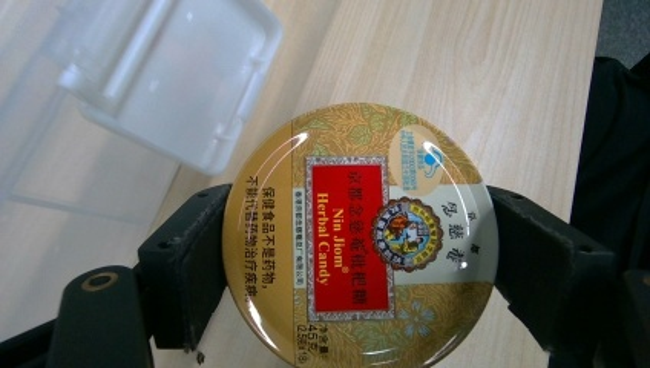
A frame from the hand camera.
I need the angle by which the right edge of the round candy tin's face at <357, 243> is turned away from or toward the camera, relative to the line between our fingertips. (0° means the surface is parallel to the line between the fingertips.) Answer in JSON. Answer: {"direction": "away", "degrees": 1}
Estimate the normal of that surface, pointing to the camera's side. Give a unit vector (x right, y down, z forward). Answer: x=0.01, y=-0.14, z=-0.99
